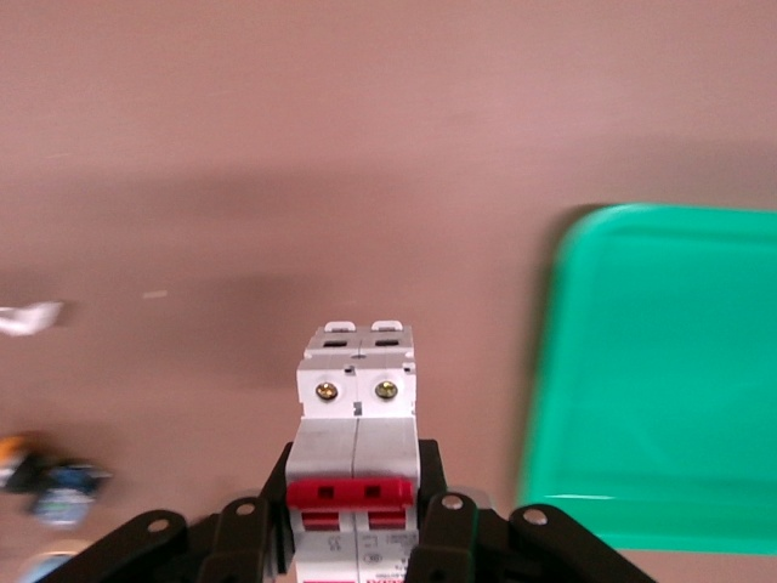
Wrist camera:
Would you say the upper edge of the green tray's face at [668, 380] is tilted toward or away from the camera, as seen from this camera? toward
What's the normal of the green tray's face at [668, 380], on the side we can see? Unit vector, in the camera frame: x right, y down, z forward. (0.00, 0.29, -0.96)
